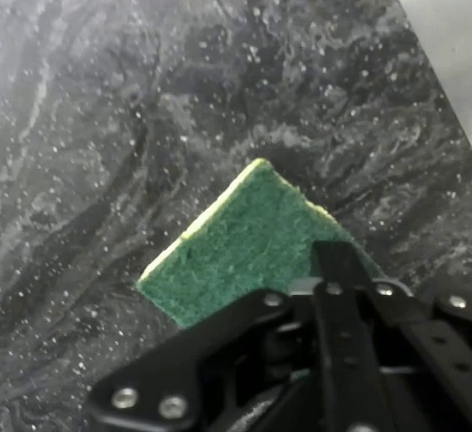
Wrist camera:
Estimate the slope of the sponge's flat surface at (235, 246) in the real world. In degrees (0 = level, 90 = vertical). 2°.
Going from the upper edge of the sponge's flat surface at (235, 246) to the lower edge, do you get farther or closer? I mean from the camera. Farther.
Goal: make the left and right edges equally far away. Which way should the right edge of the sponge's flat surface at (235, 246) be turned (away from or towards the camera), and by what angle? 0°.
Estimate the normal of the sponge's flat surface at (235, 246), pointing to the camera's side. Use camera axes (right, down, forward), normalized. (0.00, 0.29, -0.96)
